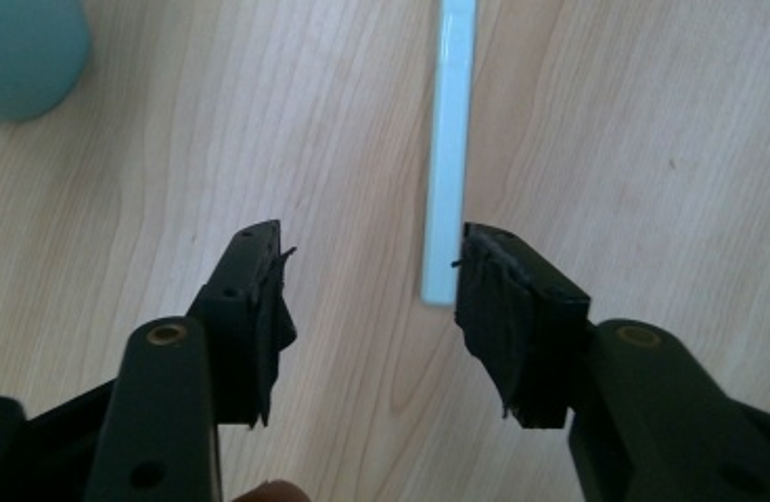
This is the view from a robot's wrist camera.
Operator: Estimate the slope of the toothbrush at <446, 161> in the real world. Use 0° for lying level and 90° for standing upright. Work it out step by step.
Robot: Ends: upper <454, 0>; lower <439, 305>
Axis, lower to upper (right, down, forward): x=0.04, y=-1.00, z=-0.08
Up: x=0.02, y=0.07, z=-1.00
Result: 0°
